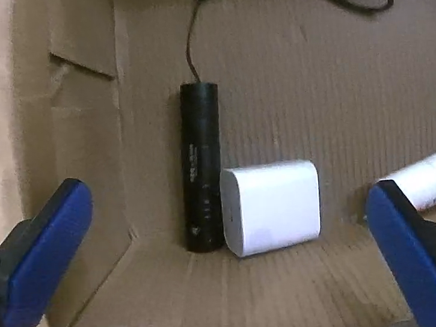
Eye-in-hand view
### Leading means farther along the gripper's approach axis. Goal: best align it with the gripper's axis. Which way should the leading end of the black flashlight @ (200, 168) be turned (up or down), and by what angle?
Turn it down by 66 deg.

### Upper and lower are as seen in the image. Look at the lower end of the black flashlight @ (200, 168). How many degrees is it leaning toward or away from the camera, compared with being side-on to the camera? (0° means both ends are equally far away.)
Away by 5 deg.

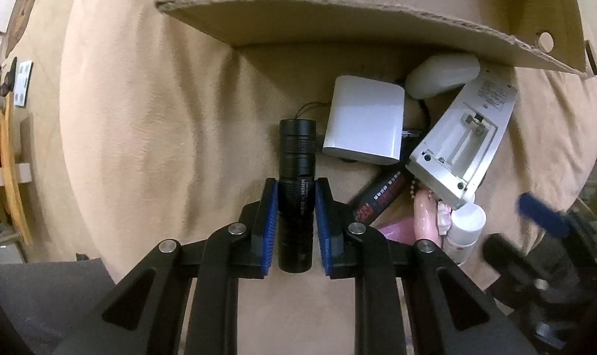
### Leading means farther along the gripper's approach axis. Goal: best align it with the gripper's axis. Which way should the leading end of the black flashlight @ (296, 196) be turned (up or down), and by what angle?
Turn it down by 71 deg.

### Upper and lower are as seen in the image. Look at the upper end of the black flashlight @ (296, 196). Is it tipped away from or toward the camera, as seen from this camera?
Toward.

